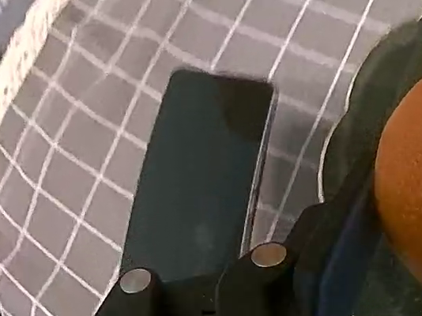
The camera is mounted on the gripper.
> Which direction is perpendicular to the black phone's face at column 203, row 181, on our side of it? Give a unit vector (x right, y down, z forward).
x=-0.36, y=-0.34, z=-0.86
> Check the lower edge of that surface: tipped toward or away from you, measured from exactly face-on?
Toward
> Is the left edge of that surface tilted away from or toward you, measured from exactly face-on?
Away
